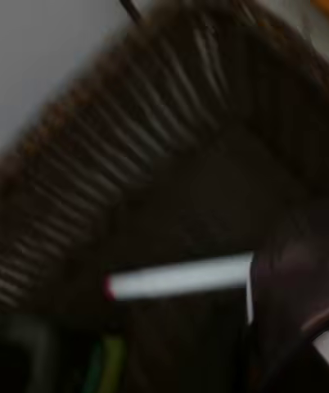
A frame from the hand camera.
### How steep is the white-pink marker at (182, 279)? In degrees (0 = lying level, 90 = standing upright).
2 deg

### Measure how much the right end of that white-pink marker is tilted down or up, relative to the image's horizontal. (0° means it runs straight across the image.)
7 deg up

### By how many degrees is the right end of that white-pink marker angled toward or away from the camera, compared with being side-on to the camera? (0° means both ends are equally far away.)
19 deg toward

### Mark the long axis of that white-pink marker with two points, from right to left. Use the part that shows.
(253, 269) and (108, 288)

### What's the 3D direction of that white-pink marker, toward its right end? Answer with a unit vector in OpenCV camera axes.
[0.93, -0.15, -0.33]

